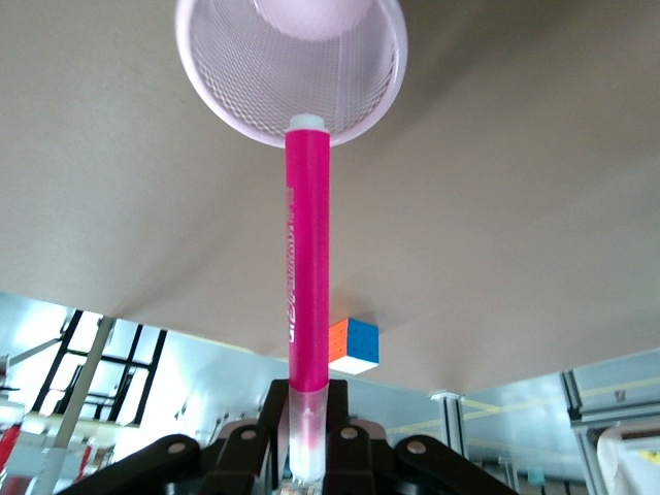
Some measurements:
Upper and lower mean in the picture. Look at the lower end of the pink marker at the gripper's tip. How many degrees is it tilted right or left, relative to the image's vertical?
0 deg
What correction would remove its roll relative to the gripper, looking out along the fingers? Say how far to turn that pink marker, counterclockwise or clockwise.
Turn it 2 deg counterclockwise
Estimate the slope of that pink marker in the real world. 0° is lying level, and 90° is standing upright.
46 deg
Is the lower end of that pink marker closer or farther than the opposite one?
Farther
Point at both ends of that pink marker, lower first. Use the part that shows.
(307, 481) and (309, 115)
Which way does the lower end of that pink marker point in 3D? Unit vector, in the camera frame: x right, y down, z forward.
[-0.02, 0.98, 0.19]
